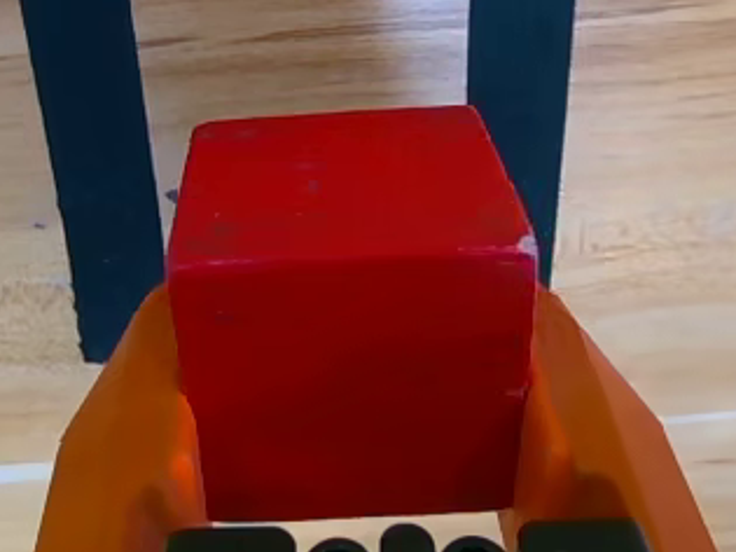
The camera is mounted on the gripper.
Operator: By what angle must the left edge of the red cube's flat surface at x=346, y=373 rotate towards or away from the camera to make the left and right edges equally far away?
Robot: turn it 4 degrees away from the camera
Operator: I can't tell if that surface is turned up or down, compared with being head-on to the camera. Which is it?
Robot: down
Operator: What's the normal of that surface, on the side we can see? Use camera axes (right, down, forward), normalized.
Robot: x=0.07, y=0.50, z=-0.86
